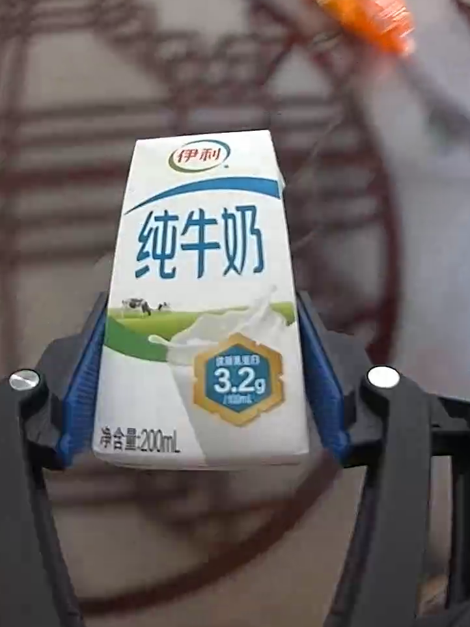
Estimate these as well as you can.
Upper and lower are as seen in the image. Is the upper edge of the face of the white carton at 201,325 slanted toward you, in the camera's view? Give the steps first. Normal (right, down, forward): (0.00, -0.40, -0.92)
Result: no
